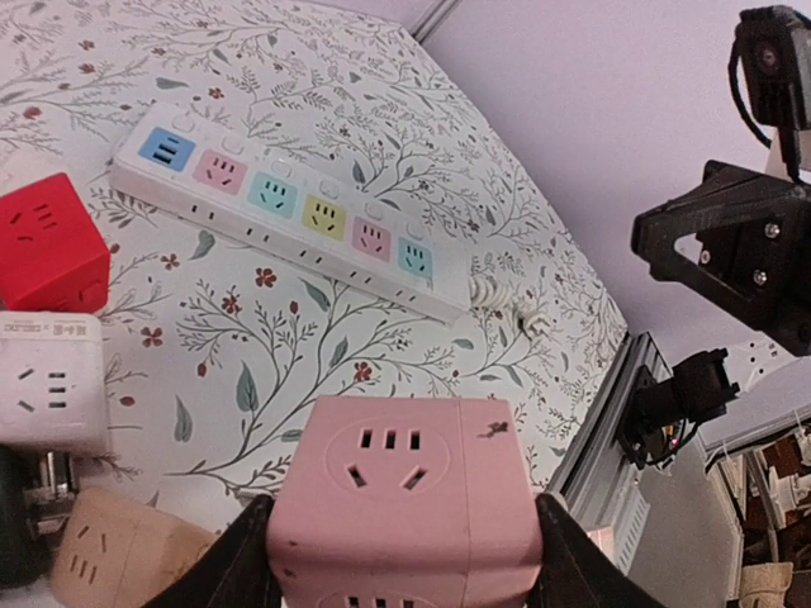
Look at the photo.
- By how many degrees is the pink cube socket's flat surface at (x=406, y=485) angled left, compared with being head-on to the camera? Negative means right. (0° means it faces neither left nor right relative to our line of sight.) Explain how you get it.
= Normal (right, down, forward): [0.03, -0.91, -0.42]
Result: -2
